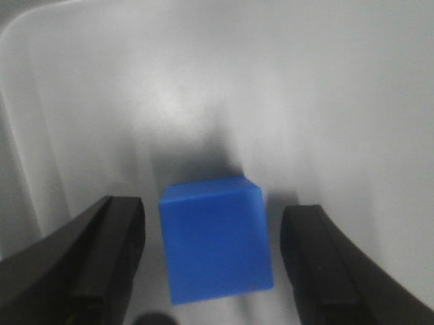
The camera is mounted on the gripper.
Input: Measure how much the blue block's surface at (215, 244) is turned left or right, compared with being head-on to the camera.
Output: right by 4°
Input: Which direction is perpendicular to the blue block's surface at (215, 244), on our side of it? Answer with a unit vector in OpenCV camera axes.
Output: [0.08, 0.06, -1.00]
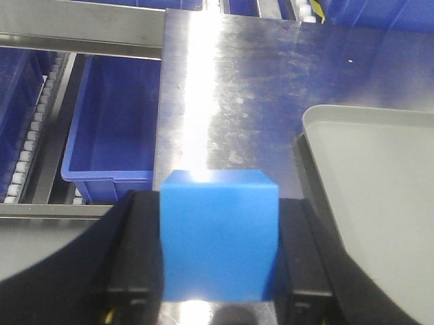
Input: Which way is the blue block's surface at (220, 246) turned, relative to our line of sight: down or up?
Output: down
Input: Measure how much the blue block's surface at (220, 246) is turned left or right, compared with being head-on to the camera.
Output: right by 4°
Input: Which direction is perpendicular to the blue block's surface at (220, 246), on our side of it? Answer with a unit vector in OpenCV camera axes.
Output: [0.06, 0.24, -0.97]
